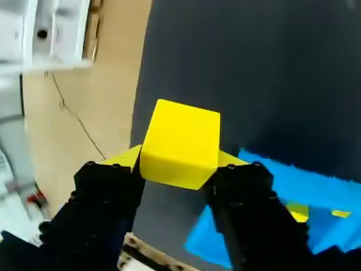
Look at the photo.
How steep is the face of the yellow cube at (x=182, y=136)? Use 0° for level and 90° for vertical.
68 degrees
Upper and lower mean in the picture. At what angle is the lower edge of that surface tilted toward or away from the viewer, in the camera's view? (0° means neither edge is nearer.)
38 degrees toward
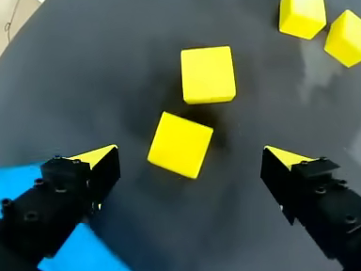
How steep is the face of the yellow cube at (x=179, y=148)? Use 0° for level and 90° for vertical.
4 degrees
